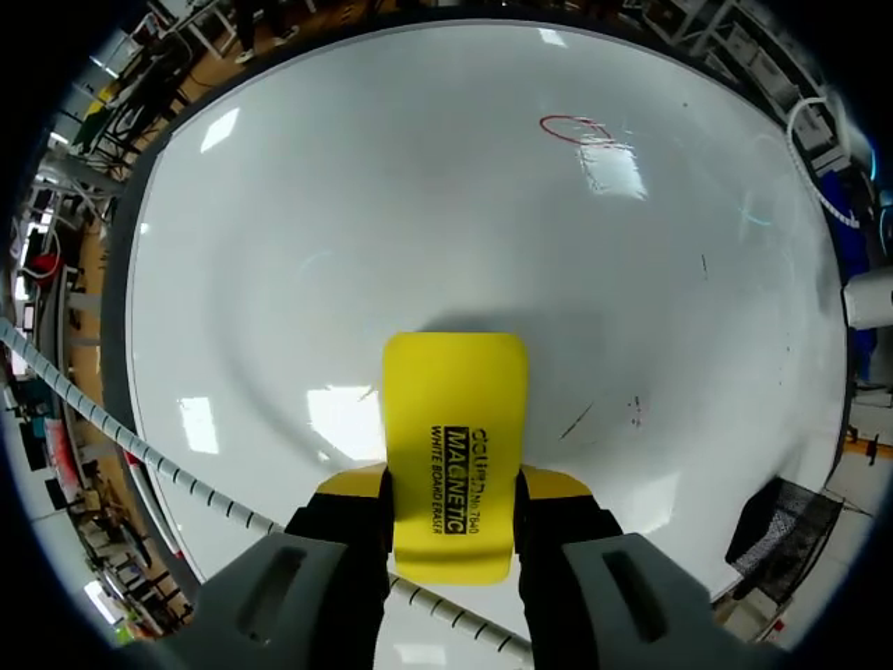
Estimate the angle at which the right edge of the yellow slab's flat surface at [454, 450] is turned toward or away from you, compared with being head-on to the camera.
1° toward me
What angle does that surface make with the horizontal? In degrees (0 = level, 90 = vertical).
2°
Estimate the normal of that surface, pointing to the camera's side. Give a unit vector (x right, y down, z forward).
[-0.04, -0.06, -1.00]
